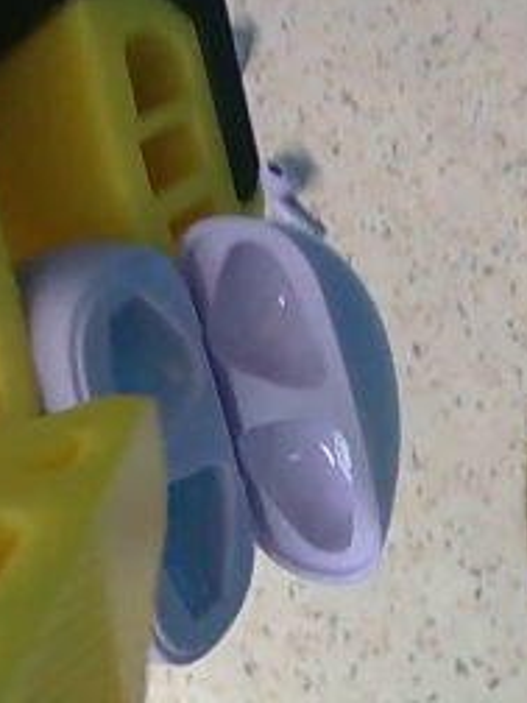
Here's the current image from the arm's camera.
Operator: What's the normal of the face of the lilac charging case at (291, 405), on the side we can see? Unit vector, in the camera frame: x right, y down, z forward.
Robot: (-0.51, 0.45, -0.73)
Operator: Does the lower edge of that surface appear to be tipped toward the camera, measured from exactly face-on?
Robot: no
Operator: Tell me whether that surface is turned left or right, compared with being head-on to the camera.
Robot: left
